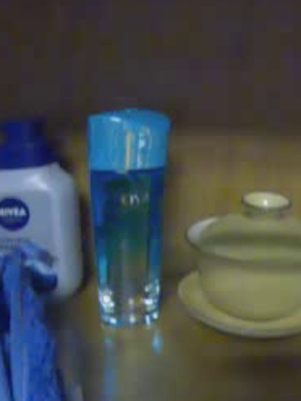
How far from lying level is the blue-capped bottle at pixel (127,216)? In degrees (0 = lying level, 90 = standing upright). 85 deg.
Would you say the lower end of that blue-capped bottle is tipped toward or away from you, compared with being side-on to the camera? Away.
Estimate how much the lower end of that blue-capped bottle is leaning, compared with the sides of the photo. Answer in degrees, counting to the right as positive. 3
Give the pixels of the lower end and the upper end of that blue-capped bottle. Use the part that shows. (136,324) and (125,109)
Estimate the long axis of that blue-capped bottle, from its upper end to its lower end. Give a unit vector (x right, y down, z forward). (0.04, 0.92, 0.38)
